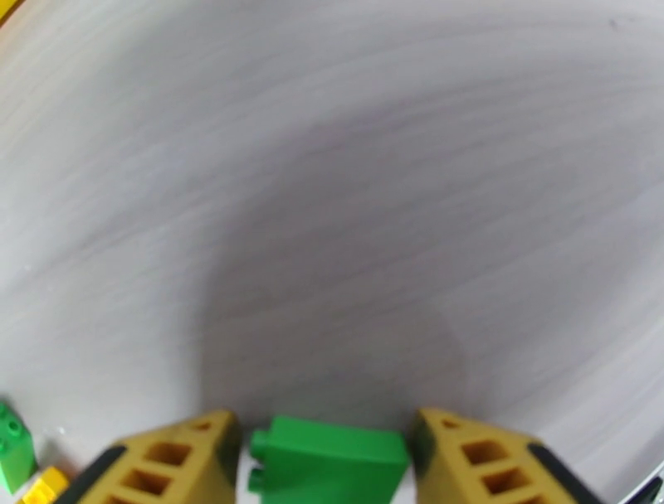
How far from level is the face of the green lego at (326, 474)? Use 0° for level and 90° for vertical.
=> 3 degrees
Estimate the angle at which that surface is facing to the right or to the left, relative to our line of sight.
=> 2 degrees left
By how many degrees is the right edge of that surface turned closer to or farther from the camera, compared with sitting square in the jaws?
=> 1 degree closer
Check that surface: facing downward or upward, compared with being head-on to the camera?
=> down
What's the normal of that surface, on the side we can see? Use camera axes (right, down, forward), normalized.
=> [-0.02, 0.07, -1.00]
